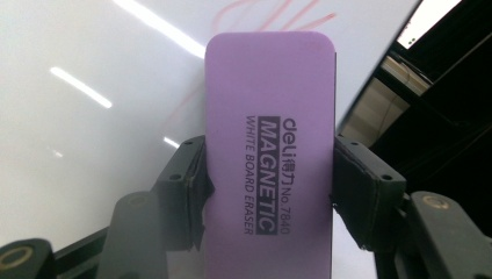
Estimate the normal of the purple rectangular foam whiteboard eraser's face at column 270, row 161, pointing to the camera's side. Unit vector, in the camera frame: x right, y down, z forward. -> [-0.02, 0.08, -1.00]
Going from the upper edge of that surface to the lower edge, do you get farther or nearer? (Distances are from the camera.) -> Farther.
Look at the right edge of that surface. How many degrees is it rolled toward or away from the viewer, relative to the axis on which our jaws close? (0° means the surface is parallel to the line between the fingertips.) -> Toward by 2 deg.
